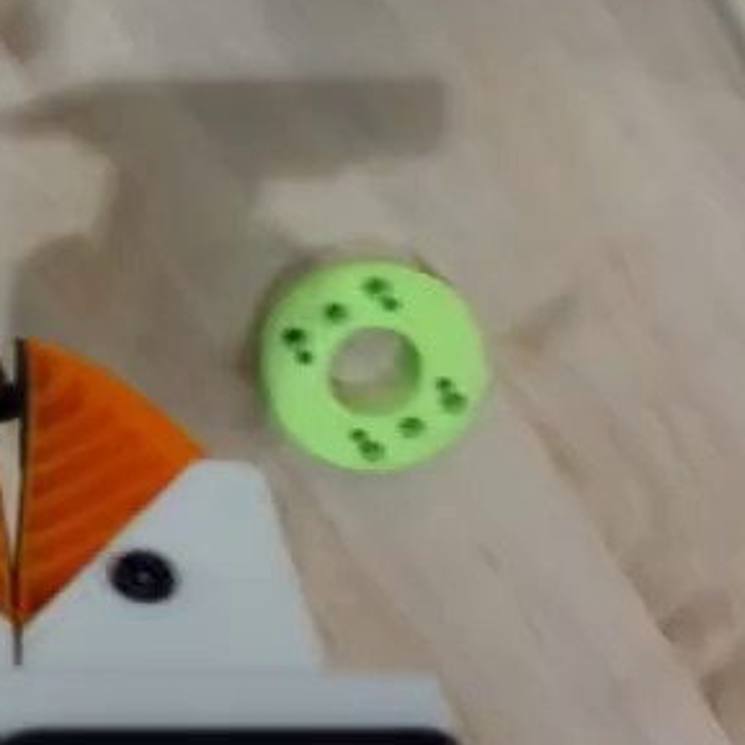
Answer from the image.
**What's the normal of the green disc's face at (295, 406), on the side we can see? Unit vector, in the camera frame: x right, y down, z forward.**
(0.28, 0.24, -0.93)

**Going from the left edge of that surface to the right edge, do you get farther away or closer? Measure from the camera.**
farther away

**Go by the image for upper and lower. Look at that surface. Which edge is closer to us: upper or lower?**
upper

